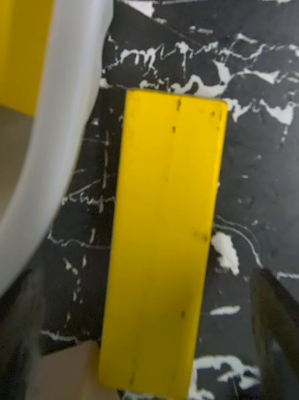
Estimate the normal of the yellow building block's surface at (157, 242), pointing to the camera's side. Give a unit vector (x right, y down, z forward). x=-0.06, y=0.38, z=-0.92
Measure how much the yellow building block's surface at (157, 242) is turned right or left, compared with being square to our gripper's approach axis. 3° left.
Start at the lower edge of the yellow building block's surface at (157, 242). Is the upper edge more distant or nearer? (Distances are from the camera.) Nearer.
